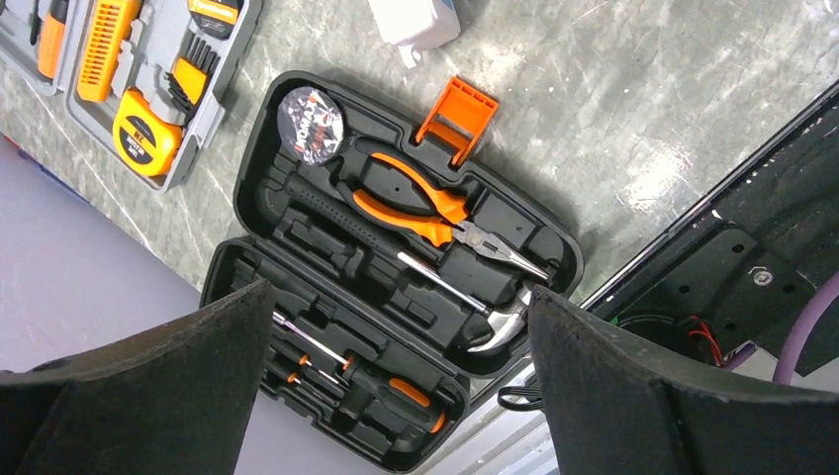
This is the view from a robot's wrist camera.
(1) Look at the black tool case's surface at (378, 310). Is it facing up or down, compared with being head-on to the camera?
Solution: Down
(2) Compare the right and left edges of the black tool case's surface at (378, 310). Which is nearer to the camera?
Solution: The right edge
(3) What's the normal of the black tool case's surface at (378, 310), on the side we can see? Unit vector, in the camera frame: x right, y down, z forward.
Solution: (-0.29, 0.39, -0.88)
